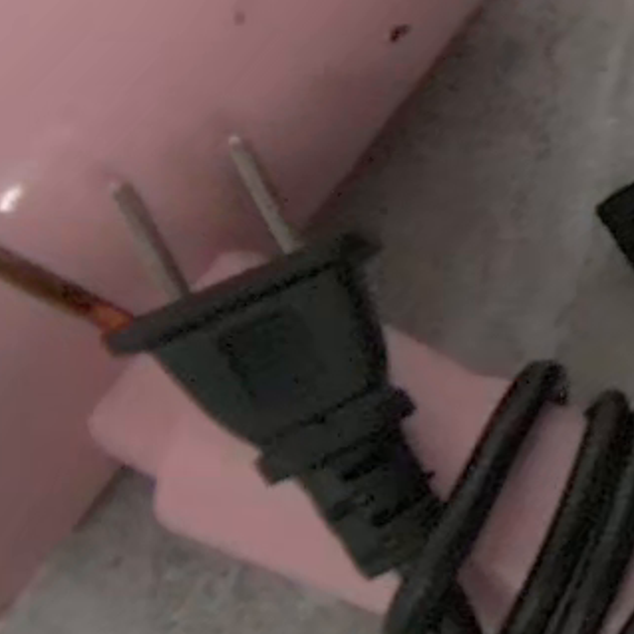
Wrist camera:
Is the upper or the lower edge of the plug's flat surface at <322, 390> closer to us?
the upper edge
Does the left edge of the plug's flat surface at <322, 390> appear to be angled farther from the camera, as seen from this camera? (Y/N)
Y
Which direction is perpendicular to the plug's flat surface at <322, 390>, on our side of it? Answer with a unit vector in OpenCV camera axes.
x=-0.24, y=0.16, z=-0.96
